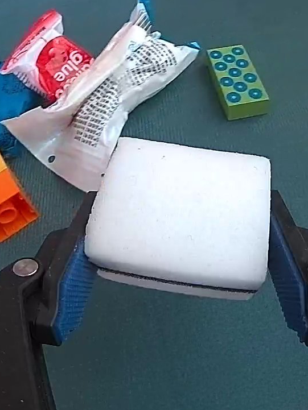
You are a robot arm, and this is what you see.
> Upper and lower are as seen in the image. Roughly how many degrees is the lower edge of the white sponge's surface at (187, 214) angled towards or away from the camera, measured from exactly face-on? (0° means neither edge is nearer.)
Towards the camera by 25 degrees
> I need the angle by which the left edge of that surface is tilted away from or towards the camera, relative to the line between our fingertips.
Towards the camera by 2 degrees
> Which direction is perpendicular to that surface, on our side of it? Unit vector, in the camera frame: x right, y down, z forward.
(-0.03, -0.44, -0.90)
